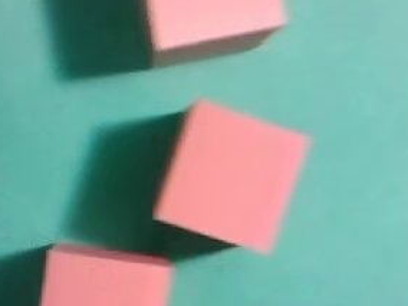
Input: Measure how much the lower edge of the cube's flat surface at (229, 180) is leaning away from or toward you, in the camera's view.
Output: 2 degrees away
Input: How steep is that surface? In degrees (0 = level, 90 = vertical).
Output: 2 degrees
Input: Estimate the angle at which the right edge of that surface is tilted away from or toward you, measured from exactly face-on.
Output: 7 degrees away
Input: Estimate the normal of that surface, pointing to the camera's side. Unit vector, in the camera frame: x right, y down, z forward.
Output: x=0.09, y=0.00, z=-1.00
